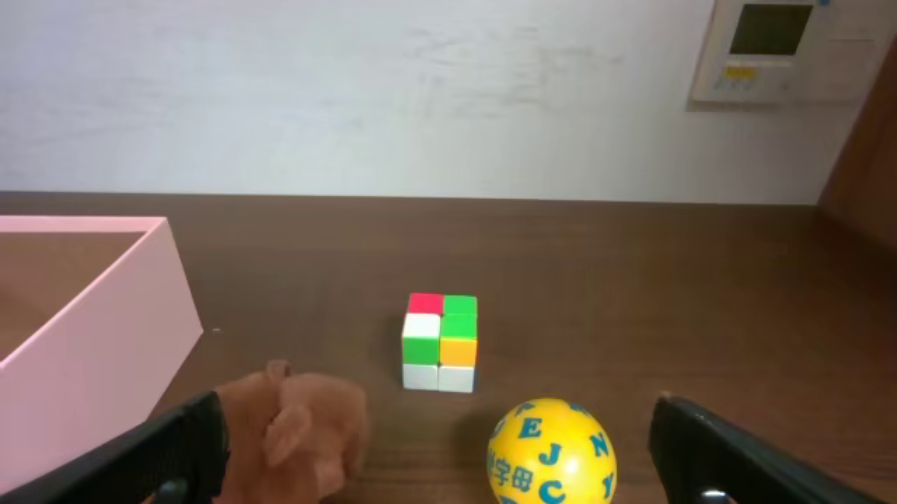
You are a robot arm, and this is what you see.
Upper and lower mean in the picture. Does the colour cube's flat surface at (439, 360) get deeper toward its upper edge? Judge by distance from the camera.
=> Nope.
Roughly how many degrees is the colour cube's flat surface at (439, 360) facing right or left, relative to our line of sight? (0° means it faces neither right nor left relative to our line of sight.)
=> 5° left.
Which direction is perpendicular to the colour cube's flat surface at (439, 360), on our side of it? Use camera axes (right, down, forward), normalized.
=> x=-0.05, y=0.52, z=-0.85
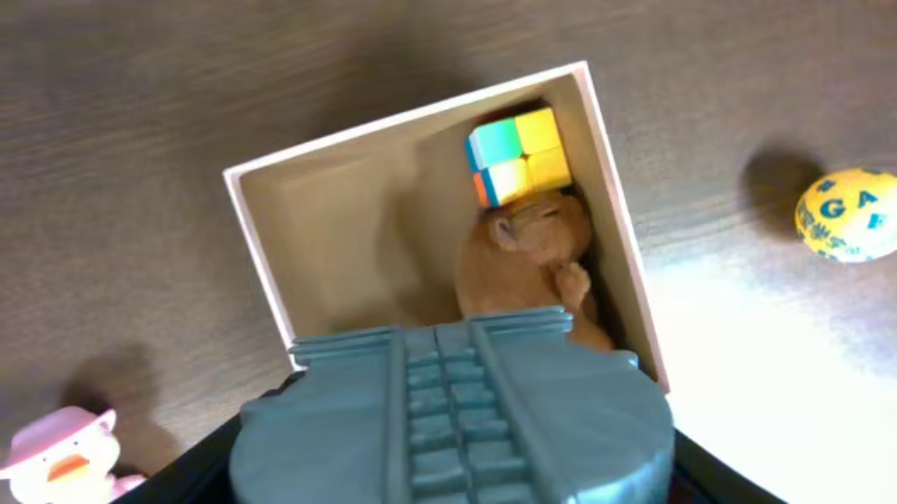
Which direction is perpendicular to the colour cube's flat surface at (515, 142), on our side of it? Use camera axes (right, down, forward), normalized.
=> x=0.10, y=0.08, z=-0.99
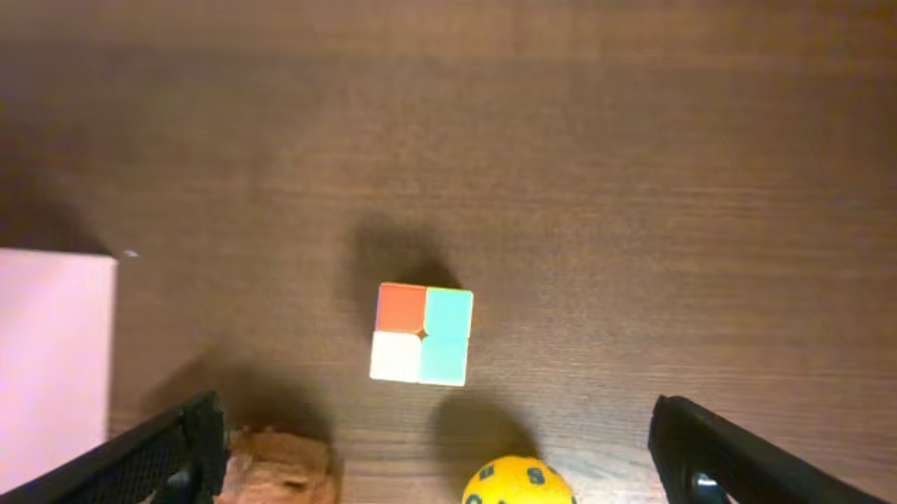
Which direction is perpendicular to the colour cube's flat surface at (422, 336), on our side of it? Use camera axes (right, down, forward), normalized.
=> x=0.05, y=-0.07, z=-1.00
